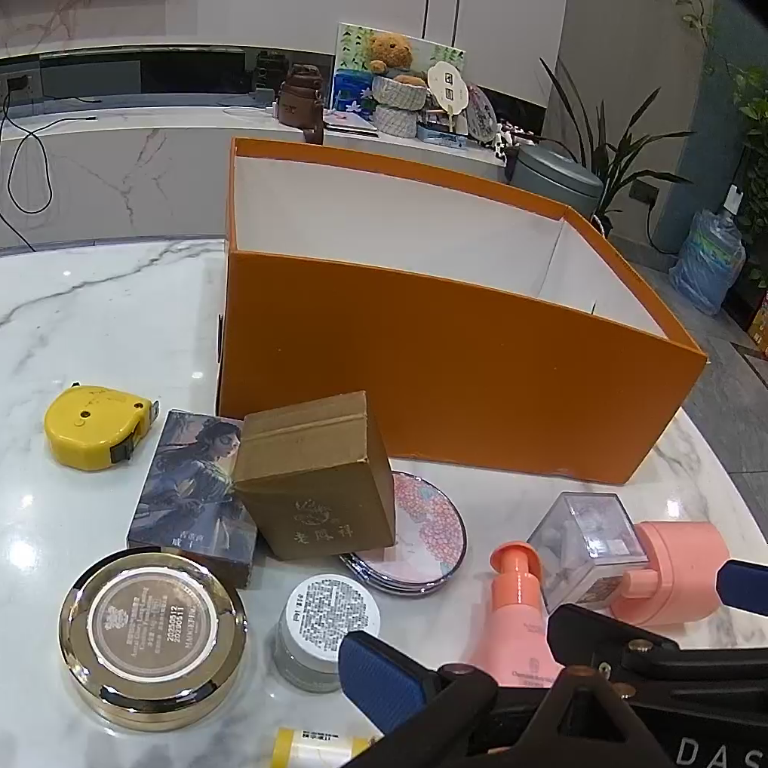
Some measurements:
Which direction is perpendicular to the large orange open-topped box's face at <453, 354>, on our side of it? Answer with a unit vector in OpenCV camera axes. [0.16, 0.63, -0.76]
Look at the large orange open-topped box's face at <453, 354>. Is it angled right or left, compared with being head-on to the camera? Right
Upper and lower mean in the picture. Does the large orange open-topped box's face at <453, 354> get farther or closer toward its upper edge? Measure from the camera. Closer
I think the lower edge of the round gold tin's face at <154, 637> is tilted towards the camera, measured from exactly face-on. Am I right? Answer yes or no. Yes
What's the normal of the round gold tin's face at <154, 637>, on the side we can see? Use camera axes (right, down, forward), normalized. [0.27, -0.76, -0.59]
